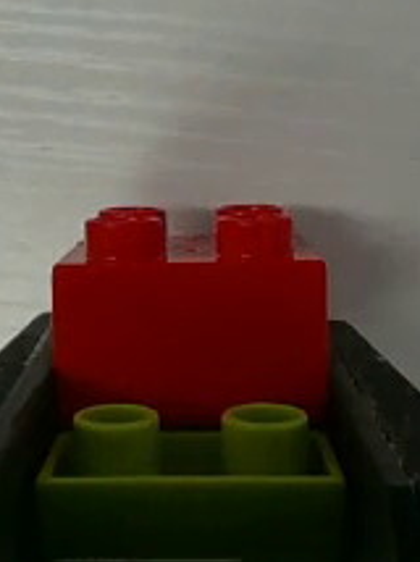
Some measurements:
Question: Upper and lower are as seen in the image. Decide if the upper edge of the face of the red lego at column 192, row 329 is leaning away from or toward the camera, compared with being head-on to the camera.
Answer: toward

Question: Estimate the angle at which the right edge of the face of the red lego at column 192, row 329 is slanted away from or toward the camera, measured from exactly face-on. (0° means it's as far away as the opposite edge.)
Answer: 2° toward

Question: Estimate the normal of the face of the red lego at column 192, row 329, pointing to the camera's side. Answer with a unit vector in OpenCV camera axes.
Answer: [-0.02, 0.11, -0.99]

